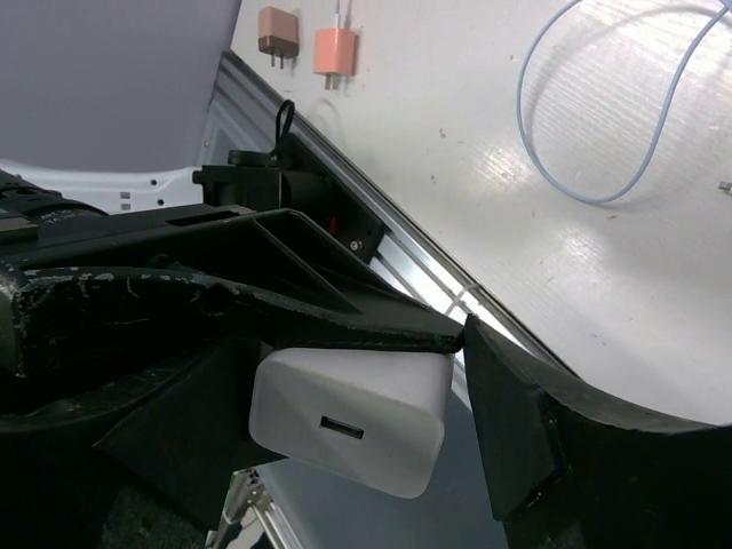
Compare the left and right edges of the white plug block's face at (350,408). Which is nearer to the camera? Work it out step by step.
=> Normal (right, down, forward): x=-0.24, y=0.29, z=-0.93
Result: the right edge
